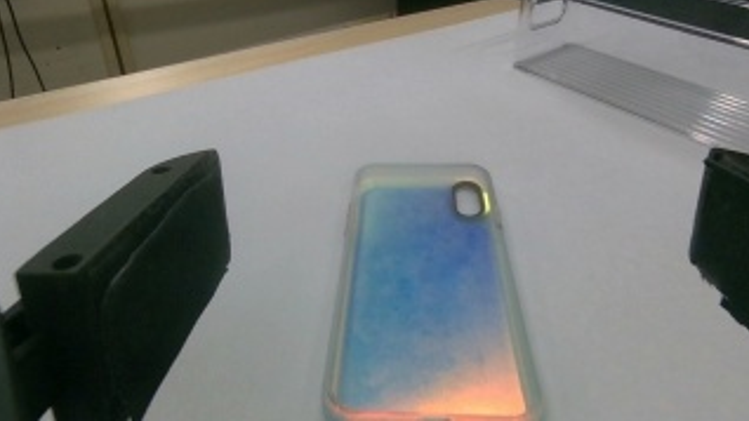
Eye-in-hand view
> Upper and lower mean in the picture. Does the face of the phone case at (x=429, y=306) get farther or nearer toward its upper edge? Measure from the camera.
Farther.
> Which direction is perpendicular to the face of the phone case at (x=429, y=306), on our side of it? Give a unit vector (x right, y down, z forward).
(0.01, -0.77, -0.64)
